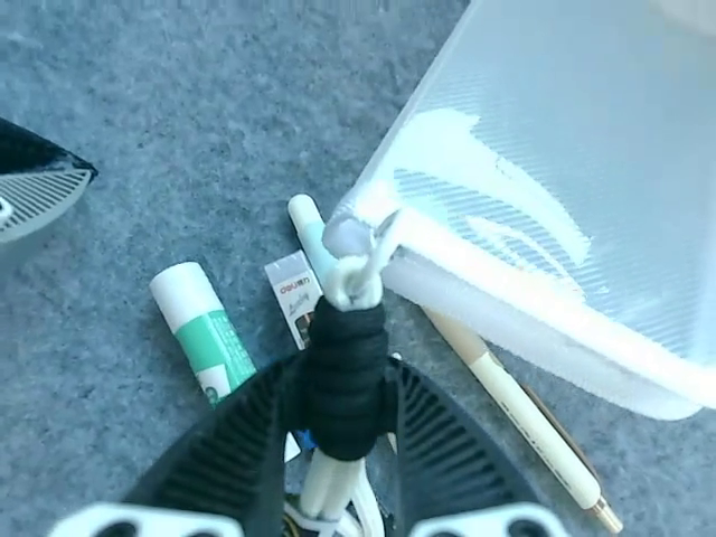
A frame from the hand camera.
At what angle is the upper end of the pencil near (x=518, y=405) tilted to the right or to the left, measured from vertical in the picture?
40° left
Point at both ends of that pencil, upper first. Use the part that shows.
(x=433, y=302) and (x=621, y=530)
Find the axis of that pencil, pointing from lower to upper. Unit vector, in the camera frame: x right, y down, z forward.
(-0.61, -0.76, 0.19)
